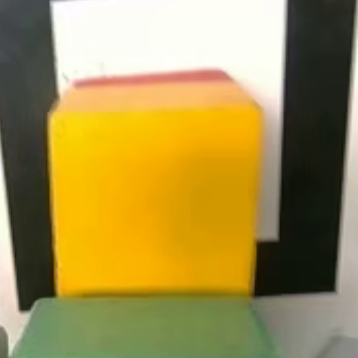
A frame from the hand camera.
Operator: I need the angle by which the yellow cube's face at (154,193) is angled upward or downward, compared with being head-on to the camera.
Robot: 0 deg
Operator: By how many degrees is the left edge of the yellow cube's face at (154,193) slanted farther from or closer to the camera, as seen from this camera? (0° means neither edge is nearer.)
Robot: 2 deg closer
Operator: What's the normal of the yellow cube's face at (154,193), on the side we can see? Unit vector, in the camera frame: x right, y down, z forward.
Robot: x=0.06, y=-0.01, z=-1.00
